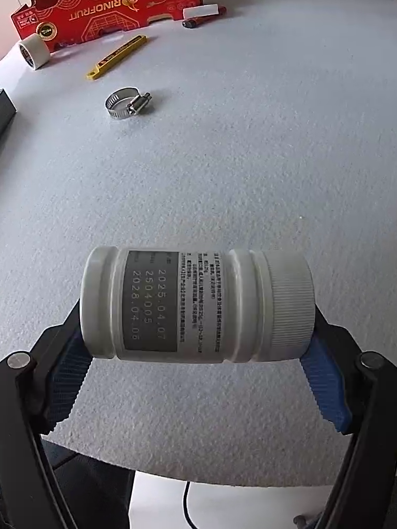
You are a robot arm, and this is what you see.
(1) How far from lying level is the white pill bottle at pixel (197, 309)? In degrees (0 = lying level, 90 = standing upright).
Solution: 12°
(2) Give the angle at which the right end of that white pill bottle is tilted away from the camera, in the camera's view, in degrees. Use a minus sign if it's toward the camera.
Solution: 4
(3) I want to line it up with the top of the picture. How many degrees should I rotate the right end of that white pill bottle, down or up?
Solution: turn it up by 1°
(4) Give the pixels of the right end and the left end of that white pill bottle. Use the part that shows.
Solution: (314, 307) and (80, 303)
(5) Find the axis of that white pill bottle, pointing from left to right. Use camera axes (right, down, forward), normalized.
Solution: x=1.00, y=0.02, z=0.06
